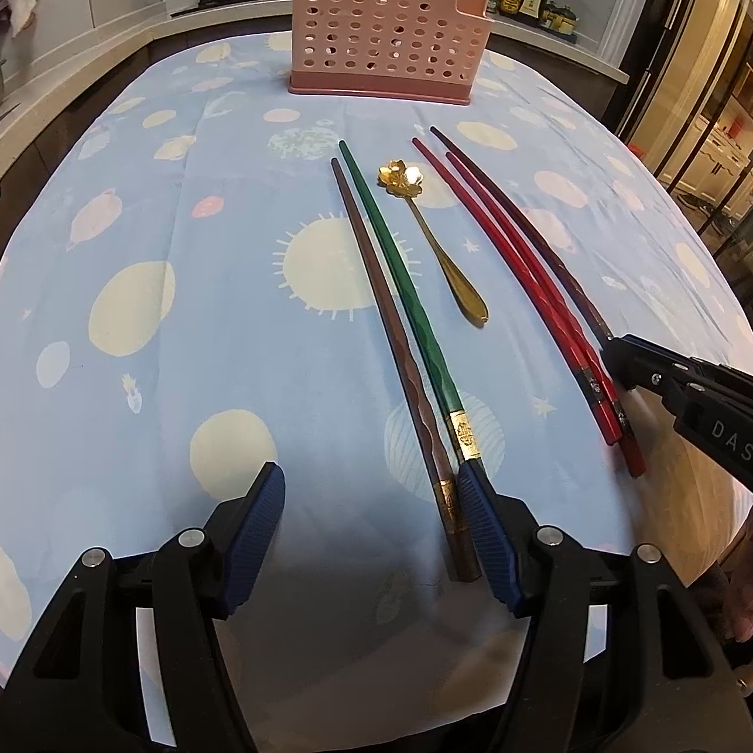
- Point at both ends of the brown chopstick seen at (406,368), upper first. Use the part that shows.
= (333,158) and (470,581)
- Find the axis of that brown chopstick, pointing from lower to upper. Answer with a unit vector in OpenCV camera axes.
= (-0.25, -0.89, 0.37)
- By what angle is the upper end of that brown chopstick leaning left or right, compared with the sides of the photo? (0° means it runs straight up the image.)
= left by 18 degrees
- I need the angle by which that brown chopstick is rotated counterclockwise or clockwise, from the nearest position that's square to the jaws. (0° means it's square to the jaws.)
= counterclockwise by 18 degrees
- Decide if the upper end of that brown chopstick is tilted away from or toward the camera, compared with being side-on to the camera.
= away from the camera
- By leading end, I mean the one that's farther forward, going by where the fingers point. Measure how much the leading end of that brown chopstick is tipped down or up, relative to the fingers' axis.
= up by 51 degrees
